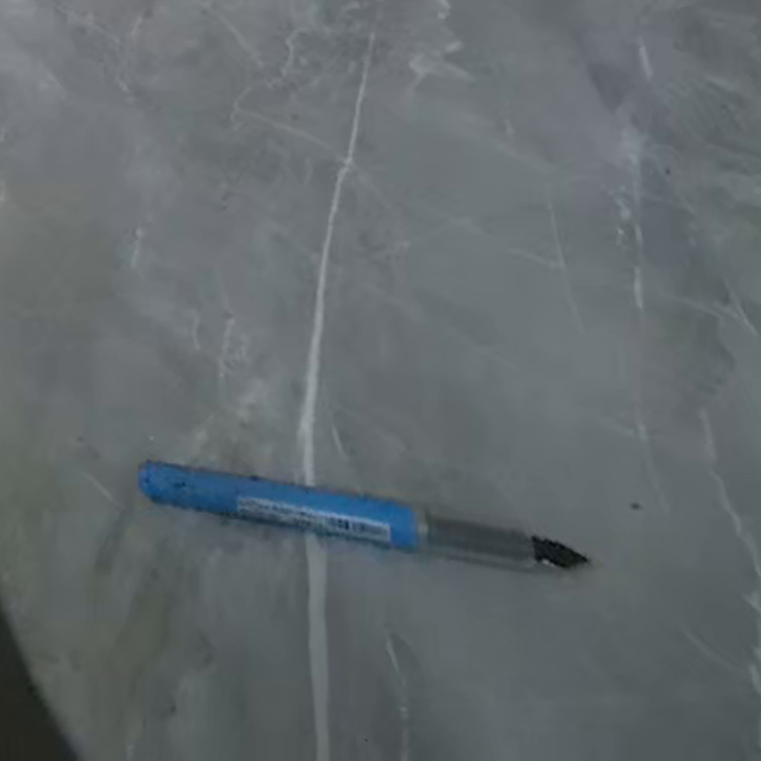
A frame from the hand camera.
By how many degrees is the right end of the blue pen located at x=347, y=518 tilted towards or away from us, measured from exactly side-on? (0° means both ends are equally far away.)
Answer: 2° away from us
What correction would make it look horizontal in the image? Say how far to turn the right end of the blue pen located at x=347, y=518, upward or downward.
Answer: Turn it 11° upward
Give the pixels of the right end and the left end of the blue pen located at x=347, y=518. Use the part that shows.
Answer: x=588, y=562 and x=140, y=479
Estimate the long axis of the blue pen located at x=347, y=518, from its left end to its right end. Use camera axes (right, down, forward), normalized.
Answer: x=1.00, y=0.02, z=0.07
